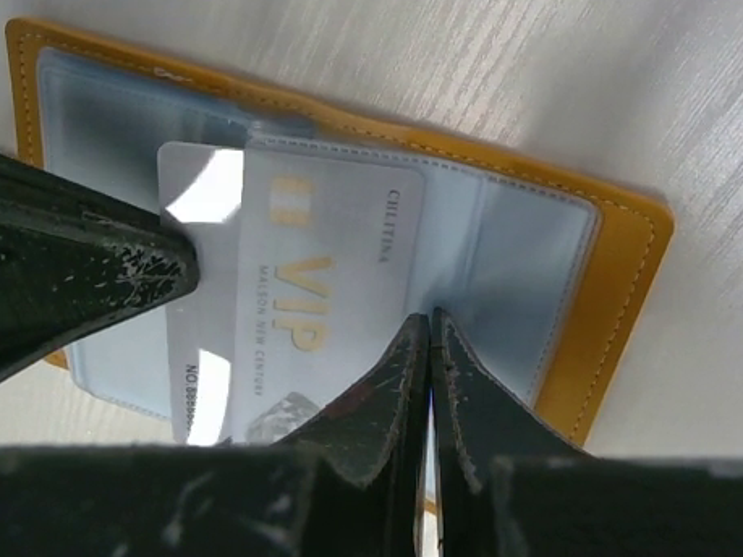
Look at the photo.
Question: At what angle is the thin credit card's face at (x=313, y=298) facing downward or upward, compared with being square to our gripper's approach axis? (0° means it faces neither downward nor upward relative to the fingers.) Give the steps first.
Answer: Normal (right, down, forward): (-0.16, 0.48, -0.86)
Fingers: (0.07, -0.80, 0.59)
Result: 25 degrees up

